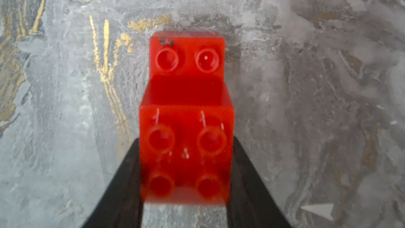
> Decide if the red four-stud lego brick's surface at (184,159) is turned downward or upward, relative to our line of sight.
Downward.
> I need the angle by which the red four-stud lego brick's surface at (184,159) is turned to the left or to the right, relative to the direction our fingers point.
0 deg.
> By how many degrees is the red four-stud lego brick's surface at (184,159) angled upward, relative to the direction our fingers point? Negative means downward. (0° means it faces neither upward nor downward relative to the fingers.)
22
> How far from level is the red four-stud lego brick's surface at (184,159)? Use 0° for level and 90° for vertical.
3 deg.
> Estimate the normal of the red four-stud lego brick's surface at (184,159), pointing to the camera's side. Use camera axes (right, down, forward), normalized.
[0.06, 0.42, -0.91]
